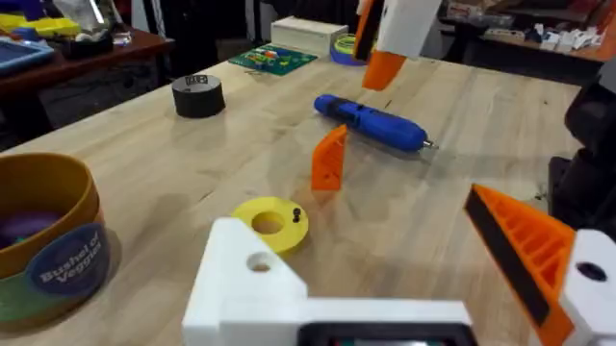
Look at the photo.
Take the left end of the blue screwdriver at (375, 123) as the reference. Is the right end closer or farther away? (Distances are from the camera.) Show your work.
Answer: Ends: right (437, 148); left (315, 100)
Axis, left to right (right, down, forward): [0.73, 0.41, -0.55]
Result: closer
